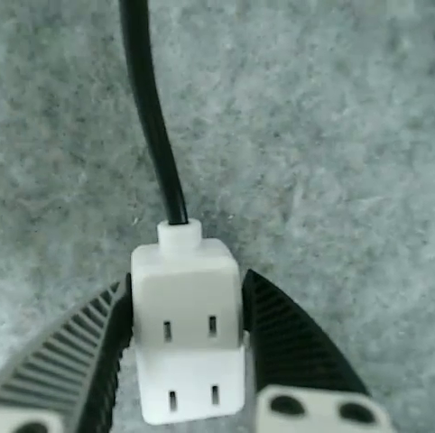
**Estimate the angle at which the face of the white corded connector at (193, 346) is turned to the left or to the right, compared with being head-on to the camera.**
4 degrees right.

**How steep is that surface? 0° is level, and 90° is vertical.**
11 degrees.

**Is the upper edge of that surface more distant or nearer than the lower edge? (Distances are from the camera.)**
Nearer.

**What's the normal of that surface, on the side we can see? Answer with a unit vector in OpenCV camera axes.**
(0.12, 0.21, -0.97)

